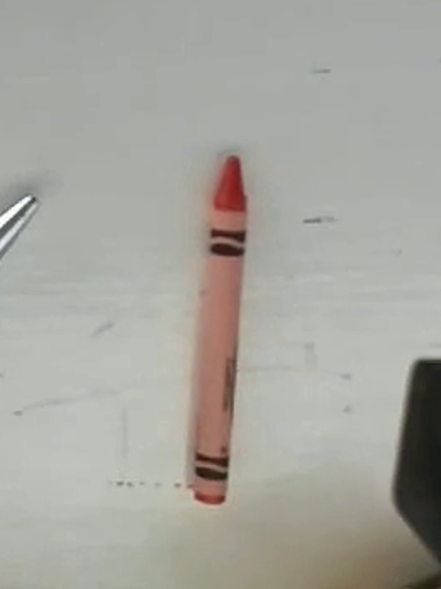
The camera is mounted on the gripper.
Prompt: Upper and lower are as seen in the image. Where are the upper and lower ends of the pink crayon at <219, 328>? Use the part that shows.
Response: <231, 155> and <206, 503>

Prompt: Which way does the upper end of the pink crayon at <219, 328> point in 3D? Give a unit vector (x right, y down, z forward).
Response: [0.07, -0.98, -0.19]

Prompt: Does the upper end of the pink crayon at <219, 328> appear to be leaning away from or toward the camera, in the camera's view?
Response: toward the camera

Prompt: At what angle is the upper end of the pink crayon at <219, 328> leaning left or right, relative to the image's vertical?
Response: right by 4°

